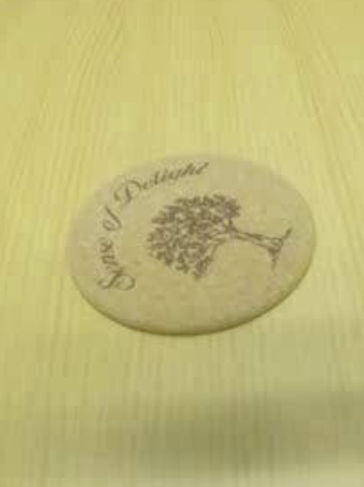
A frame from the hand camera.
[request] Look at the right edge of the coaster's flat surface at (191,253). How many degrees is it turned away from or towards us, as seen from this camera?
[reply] towards us by 8°
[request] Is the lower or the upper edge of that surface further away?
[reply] the upper edge
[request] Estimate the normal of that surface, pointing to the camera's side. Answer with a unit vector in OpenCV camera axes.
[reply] x=-0.12, y=-0.66, z=-0.74
